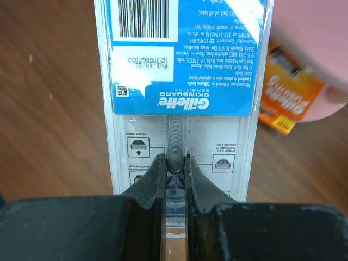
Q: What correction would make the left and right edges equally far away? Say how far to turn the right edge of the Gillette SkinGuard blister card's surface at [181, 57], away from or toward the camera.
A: Turn it away from the camera by 1 degree
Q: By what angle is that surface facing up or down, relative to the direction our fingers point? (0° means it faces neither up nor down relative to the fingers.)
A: Up by 27 degrees
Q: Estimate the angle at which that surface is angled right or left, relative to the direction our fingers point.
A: Left by 2 degrees
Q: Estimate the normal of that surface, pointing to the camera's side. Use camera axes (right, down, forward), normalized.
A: [-0.05, 0.38, -0.92]
